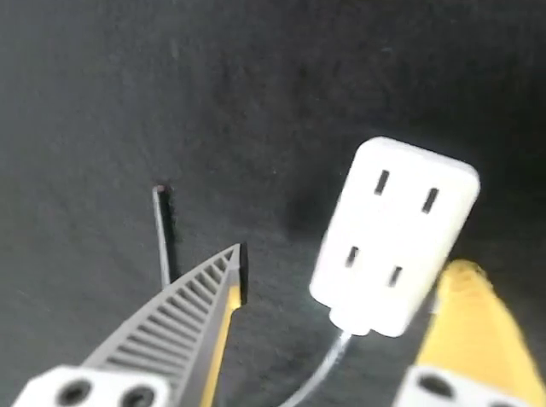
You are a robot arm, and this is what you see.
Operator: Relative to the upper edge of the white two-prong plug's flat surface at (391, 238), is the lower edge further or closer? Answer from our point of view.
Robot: Further.
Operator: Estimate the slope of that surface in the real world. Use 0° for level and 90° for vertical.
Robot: 1°.
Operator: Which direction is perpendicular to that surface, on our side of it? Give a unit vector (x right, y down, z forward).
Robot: x=-0.37, y=0.23, z=-0.90
